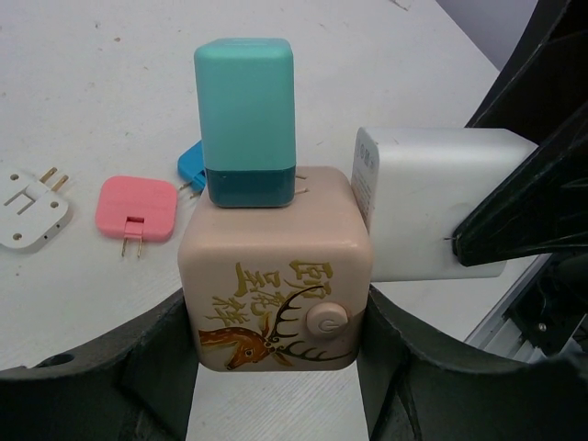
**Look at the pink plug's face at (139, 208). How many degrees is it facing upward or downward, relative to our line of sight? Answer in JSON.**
{"direction": "up", "degrees": 23}

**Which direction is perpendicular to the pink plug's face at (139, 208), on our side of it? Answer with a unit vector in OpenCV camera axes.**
x=0.29, y=-0.36, z=-0.89

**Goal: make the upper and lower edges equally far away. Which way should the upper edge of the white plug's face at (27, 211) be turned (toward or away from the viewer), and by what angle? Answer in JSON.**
{"turn": "toward", "degrees": 25}

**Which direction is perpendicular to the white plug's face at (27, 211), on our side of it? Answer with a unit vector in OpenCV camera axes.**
x=0.29, y=-0.39, z=-0.87

